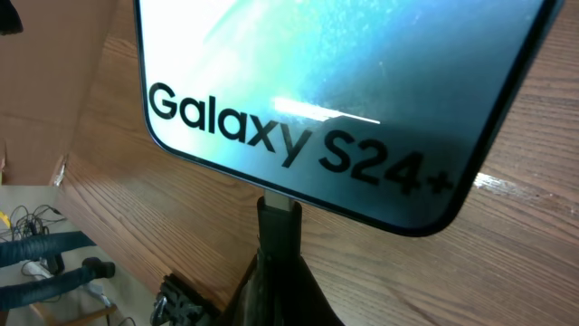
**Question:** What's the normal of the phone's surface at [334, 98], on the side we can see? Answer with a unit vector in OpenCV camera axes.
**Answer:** [-0.35, 0.33, -0.88]

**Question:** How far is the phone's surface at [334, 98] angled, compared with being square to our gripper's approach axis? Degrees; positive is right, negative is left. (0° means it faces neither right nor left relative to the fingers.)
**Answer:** -20

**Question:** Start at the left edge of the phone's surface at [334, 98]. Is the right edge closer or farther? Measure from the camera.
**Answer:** closer

